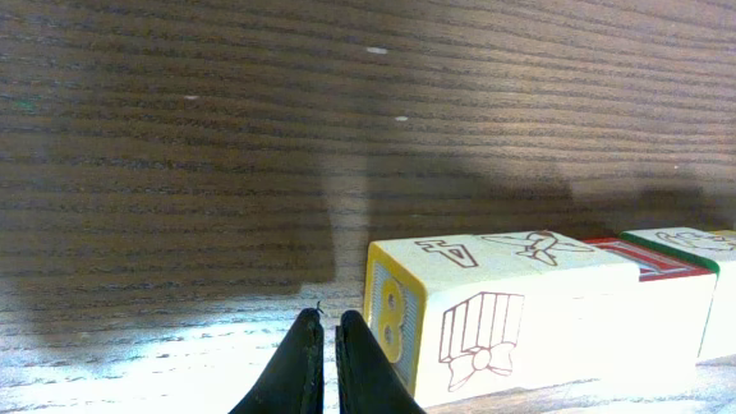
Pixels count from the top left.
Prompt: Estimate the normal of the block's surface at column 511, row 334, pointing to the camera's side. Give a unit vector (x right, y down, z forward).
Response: [0.36, 0.26, -0.90]

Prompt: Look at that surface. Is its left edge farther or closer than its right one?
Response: closer

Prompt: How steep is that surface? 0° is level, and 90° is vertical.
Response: 2°

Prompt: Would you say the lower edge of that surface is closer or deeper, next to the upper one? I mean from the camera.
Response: deeper

